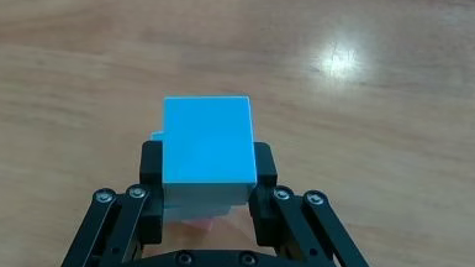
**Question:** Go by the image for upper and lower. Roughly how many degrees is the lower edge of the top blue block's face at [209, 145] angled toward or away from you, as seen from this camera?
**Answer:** 25 degrees toward.

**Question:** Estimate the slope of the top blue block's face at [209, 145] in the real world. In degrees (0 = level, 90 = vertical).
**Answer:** 7 degrees.

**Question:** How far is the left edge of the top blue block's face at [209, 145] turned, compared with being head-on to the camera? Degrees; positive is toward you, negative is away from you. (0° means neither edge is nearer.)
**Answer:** 2

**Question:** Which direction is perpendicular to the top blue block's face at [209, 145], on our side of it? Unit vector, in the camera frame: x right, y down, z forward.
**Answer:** (0.07, -0.44, -0.90)

